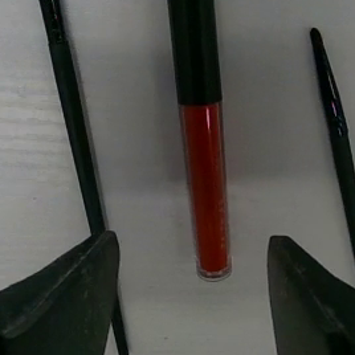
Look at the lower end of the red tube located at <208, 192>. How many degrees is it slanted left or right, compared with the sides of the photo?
4 degrees right
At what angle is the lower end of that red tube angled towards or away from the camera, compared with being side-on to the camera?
30 degrees away
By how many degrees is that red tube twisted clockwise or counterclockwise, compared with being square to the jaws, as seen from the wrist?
4 degrees counterclockwise
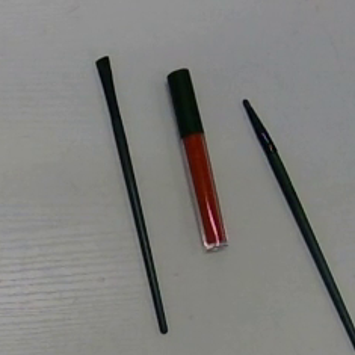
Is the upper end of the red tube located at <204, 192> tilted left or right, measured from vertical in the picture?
left
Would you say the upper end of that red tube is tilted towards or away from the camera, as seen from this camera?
away
